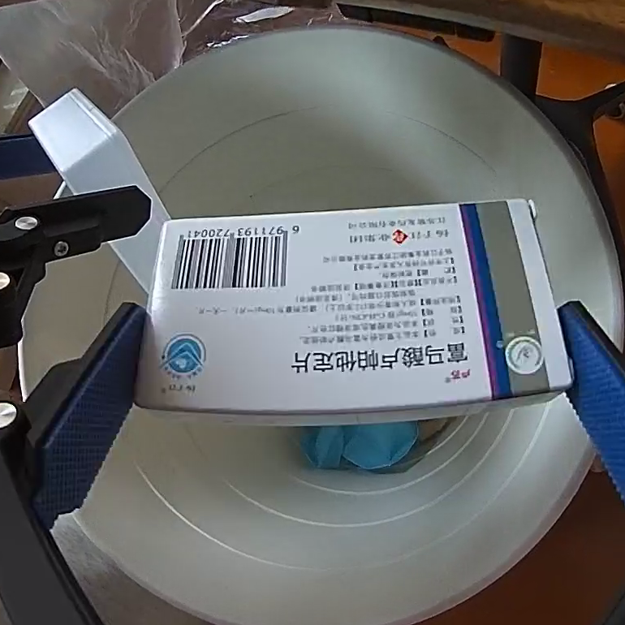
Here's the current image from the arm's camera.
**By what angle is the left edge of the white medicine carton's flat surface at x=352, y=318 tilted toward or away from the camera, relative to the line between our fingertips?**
2 deg away from the camera

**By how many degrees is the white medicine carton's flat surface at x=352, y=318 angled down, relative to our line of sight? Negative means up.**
-20

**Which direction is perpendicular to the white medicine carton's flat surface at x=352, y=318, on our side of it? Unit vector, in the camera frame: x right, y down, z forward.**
x=-0.12, y=-0.35, z=-0.93

